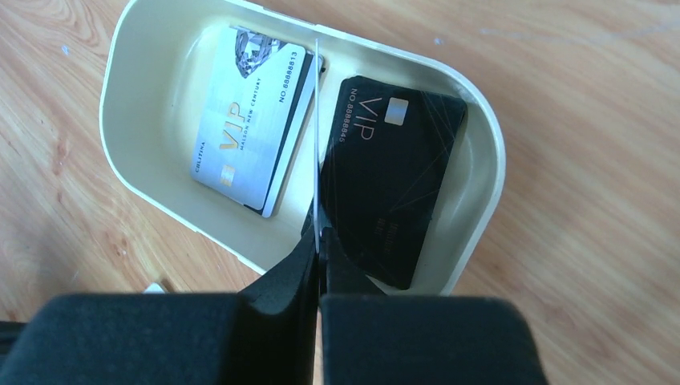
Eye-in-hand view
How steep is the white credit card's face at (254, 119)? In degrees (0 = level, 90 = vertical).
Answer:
1°
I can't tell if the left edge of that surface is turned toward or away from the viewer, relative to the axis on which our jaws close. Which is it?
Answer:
away from the viewer
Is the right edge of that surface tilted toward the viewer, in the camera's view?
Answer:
yes
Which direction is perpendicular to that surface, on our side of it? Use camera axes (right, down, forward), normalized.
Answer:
x=-0.37, y=0.11, z=-0.92
